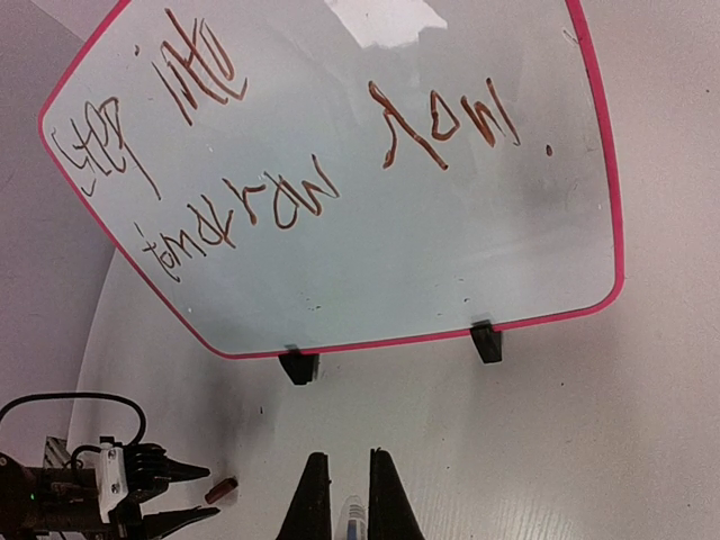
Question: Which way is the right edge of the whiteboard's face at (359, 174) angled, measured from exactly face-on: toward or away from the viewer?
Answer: toward

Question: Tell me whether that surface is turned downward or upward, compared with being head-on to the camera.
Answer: down

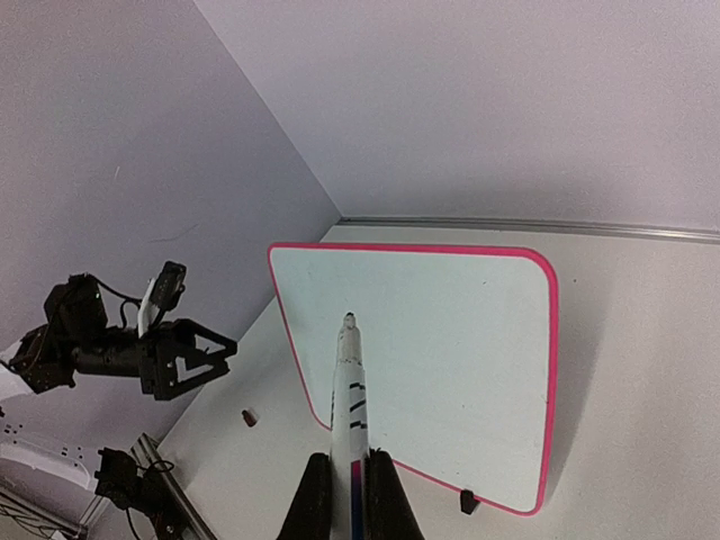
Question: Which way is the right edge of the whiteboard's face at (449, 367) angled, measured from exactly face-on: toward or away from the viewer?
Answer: toward

